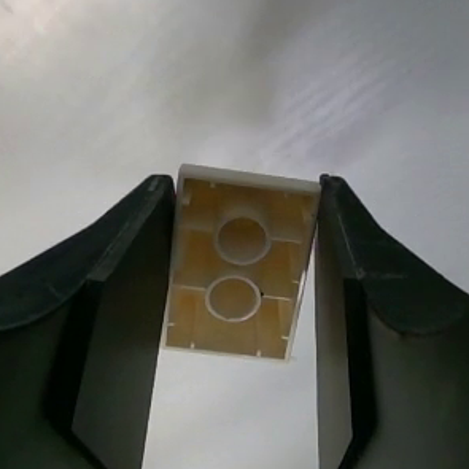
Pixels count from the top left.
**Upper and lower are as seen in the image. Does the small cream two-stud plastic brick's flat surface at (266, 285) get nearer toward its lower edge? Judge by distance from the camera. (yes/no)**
no

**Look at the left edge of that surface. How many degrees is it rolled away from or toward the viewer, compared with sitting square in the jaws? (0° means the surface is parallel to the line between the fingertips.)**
1 degree toward

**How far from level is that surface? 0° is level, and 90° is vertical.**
17 degrees

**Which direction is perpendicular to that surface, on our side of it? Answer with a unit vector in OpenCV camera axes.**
[-0.03, 0.37, -0.93]

